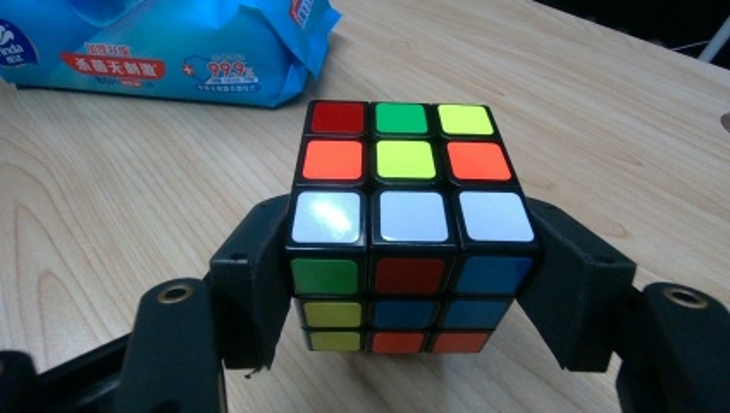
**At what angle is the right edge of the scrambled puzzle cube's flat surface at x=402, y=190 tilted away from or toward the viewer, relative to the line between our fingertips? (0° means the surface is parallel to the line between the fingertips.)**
2° away

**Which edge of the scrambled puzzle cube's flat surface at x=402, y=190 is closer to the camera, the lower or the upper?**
Lower

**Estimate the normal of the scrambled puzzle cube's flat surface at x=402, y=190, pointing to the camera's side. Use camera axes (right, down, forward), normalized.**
(0.04, -0.62, -0.79)

